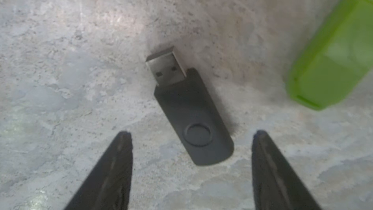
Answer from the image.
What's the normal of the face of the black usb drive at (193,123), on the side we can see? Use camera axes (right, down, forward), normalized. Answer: (-0.07, 0.69, -0.72)
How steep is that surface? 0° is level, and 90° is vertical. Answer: 1 deg.
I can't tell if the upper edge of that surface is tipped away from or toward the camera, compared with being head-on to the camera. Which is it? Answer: Toward.
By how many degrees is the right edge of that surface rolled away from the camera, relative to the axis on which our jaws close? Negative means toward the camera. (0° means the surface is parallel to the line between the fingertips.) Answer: -3
